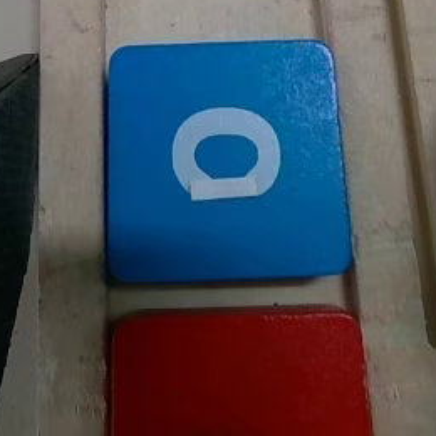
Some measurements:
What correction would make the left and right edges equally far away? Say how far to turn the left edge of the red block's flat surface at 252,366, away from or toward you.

Turn it 4° away from me.

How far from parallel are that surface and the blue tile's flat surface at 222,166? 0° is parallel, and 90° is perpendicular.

8°.

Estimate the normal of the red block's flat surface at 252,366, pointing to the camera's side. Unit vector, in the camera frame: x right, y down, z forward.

(0.03, -0.13, -0.99)

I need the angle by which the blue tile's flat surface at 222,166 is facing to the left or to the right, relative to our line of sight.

0°.

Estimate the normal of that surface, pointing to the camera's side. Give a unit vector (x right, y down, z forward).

(-0.01, 0.00, -1.00)

